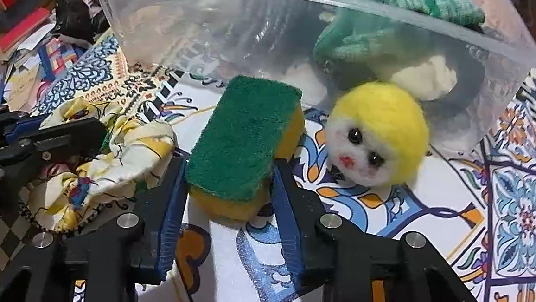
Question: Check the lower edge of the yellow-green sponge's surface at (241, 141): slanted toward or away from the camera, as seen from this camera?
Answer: Toward

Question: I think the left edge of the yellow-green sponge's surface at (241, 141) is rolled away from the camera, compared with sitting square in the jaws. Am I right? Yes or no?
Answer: Yes

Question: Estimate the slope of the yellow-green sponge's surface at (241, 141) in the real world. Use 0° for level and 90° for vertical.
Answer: 8 degrees

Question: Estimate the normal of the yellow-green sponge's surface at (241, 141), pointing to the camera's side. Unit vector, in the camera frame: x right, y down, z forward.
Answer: x=-0.02, y=-0.43, z=-0.90

